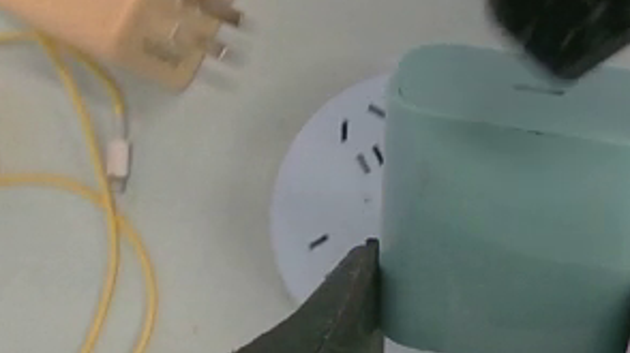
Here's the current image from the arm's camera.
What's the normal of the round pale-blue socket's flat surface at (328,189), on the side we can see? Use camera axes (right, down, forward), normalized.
[-0.39, -0.18, -0.90]
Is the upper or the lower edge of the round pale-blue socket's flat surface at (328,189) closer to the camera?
the lower edge
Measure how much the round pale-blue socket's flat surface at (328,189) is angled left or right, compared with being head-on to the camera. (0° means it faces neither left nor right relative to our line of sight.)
23° left
